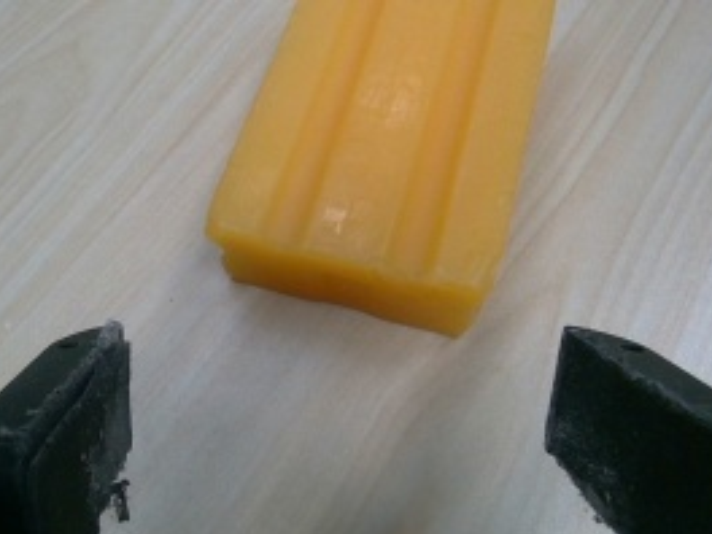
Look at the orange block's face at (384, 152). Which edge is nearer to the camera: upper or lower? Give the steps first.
Normal (right, down, forward): [0.02, -0.46, -0.89]
Result: the lower edge
